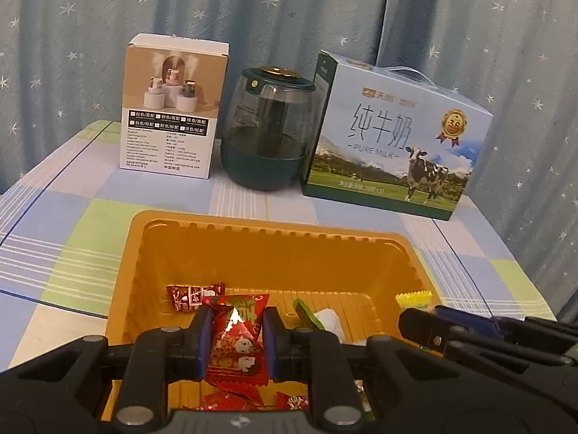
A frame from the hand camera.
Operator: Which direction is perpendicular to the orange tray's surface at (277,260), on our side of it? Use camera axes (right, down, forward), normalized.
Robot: (0.21, 0.40, -0.89)
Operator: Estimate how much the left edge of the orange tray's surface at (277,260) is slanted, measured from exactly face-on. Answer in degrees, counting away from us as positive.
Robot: -12
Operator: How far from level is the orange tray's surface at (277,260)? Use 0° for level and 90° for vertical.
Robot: 78°.
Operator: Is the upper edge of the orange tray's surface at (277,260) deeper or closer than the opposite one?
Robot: Closer.
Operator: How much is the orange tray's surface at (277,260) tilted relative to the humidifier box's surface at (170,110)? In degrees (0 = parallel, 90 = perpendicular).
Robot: 10°.
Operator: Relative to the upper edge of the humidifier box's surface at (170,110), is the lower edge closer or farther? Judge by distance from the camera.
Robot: Farther.
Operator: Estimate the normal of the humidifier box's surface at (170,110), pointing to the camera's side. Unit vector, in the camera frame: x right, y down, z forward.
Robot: (0.14, 0.54, -0.83)
